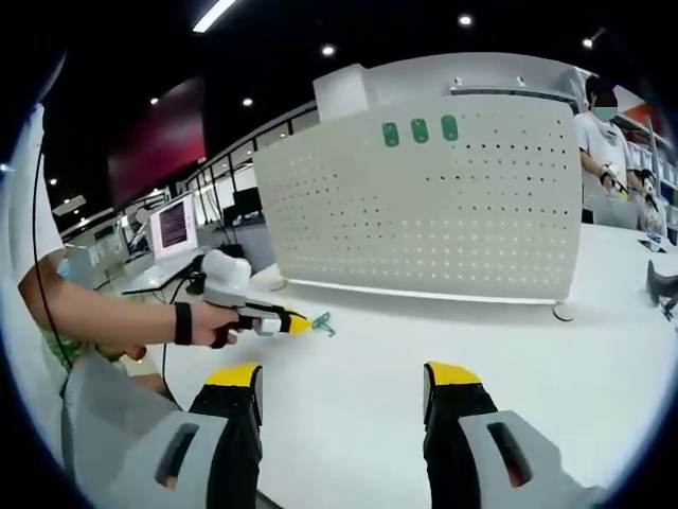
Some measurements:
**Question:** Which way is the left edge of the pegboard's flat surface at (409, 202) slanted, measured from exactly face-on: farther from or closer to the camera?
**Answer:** farther from the camera

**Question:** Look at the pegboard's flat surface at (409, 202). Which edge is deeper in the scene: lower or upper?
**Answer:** the lower edge

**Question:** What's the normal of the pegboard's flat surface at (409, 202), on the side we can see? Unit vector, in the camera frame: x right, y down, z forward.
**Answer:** x=-0.50, y=0.37, z=-0.78

